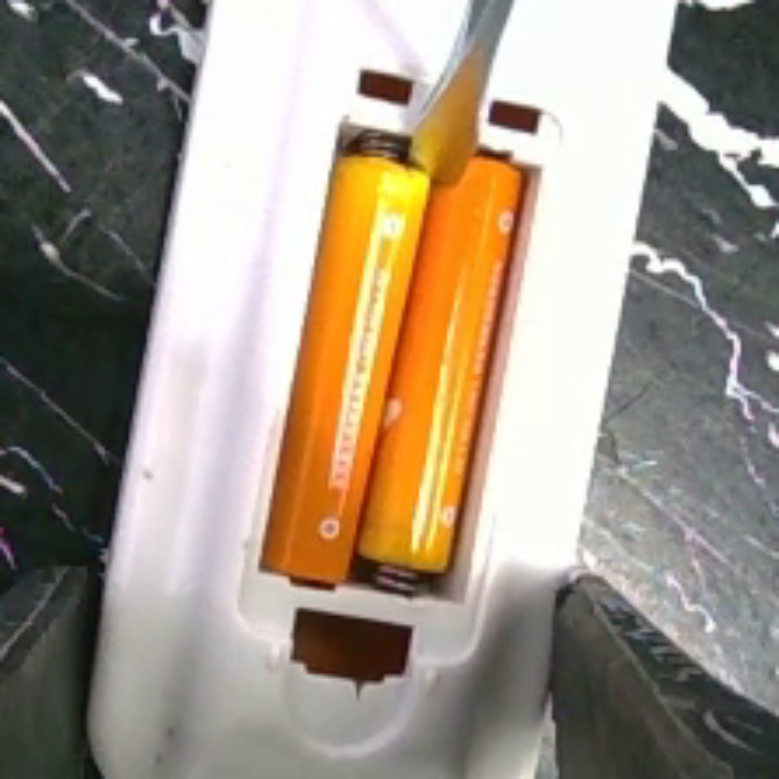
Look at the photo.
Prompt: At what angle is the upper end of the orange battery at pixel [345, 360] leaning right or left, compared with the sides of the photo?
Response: Right by 11°

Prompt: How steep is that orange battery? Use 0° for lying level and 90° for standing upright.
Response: 2°

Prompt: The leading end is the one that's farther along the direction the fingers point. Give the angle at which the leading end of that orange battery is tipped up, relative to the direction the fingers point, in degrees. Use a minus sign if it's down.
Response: 42

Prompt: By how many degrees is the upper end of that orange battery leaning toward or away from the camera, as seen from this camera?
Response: Away from the camera by 2°

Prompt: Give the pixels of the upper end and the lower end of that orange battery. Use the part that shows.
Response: [387, 136] and [303, 581]

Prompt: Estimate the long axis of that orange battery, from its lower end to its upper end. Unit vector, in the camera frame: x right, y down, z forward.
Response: x=0.19, y=-0.98, z=0.01

